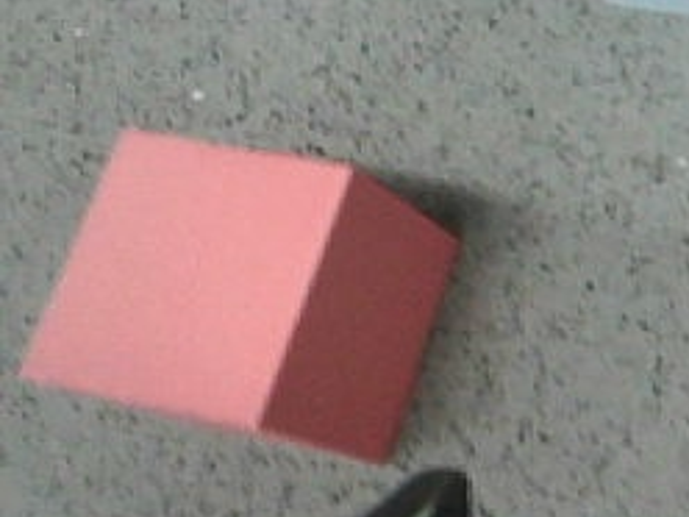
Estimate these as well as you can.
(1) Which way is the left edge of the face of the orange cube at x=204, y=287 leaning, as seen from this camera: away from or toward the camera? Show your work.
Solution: Normal (right, down, forward): (-0.46, -0.27, -0.85)
Result: Away
